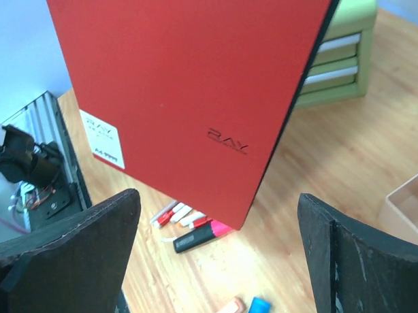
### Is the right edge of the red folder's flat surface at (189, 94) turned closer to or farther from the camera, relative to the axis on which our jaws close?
closer

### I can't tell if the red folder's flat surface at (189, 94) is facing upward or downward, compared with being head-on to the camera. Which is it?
down

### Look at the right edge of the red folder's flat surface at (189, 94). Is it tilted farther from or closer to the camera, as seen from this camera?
closer

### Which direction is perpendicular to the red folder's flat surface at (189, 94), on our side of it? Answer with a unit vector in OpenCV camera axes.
x=-0.48, y=0.65, z=-0.59

